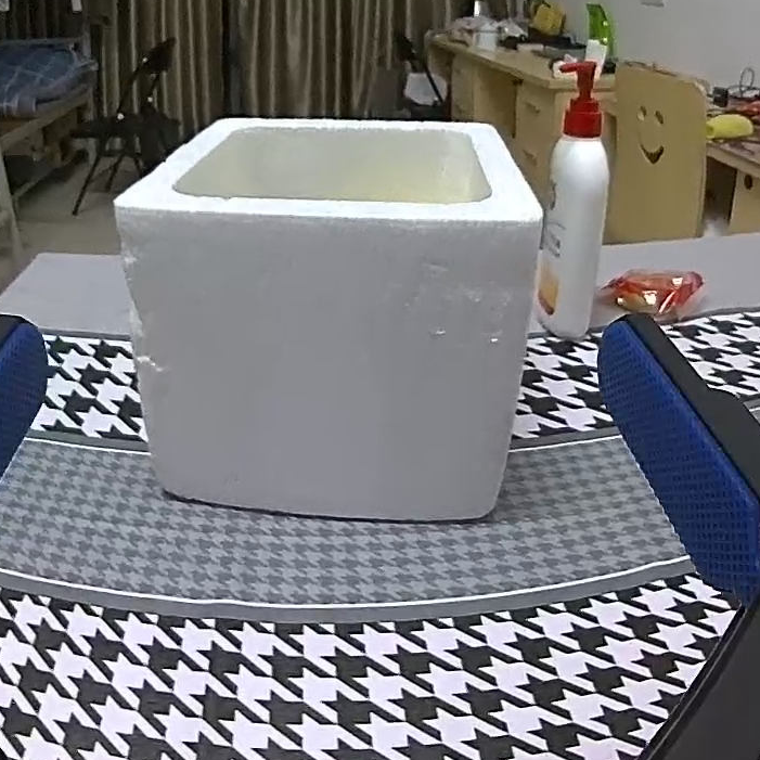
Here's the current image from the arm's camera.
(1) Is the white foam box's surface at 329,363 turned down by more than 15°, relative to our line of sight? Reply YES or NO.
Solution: YES
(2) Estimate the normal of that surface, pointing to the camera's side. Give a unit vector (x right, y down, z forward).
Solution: x=-0.04, y=0.55, z=-0.83
